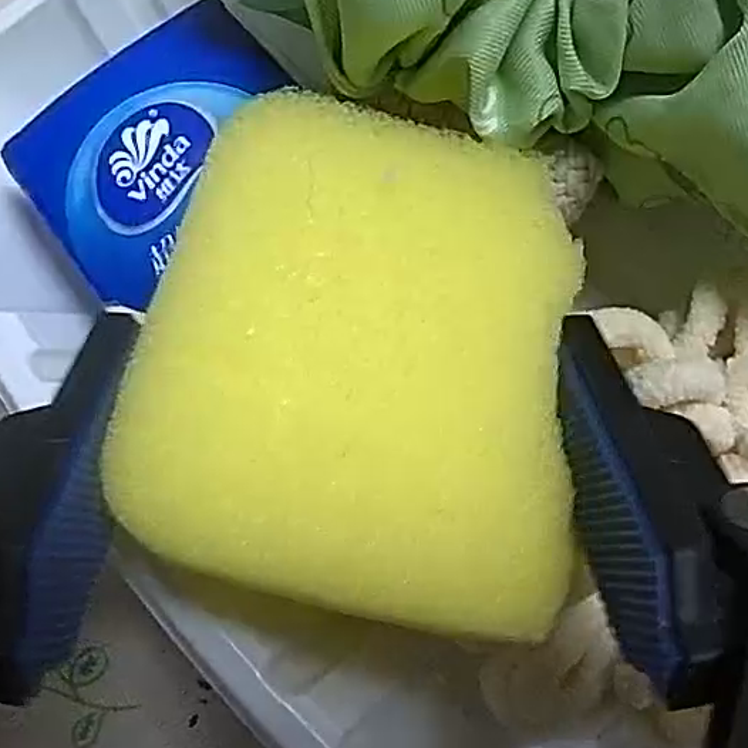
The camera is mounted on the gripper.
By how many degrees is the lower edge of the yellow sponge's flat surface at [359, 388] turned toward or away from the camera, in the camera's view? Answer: 16° toward
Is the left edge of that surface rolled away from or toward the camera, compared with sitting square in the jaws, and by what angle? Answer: 2° toward
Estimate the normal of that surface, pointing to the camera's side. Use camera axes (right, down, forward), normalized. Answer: [0.09, -0.28, -0.96]
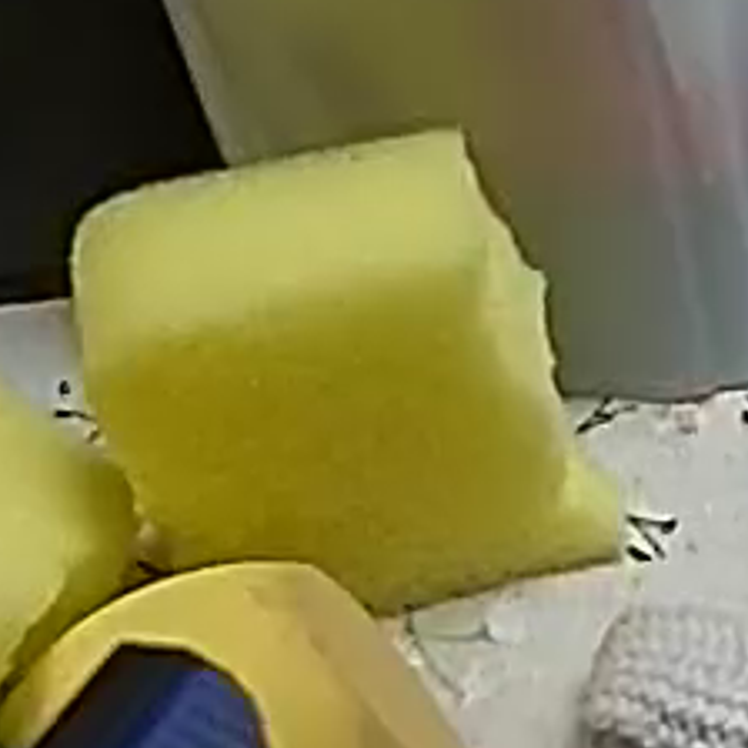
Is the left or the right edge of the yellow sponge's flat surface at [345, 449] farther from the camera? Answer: right
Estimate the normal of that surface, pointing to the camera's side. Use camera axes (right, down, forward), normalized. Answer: [0.13, 0.71, -0.69]
